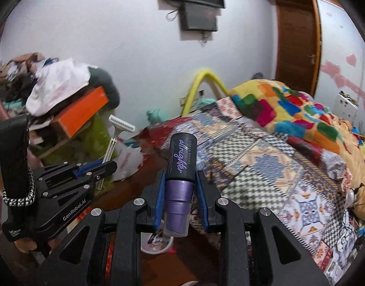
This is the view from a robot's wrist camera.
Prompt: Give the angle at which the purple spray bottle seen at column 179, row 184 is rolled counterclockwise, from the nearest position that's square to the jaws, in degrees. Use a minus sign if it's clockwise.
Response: -7

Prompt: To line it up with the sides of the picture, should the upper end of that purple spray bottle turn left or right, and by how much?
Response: turn it left by 6°

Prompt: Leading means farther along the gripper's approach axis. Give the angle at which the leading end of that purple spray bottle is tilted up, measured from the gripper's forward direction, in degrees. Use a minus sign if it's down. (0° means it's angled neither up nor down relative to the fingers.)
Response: 54

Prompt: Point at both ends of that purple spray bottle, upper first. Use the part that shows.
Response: column 184, row 132 and column 174, row 236

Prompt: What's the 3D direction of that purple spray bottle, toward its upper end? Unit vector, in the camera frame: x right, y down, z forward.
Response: [0.09, -0.94, 0.34]

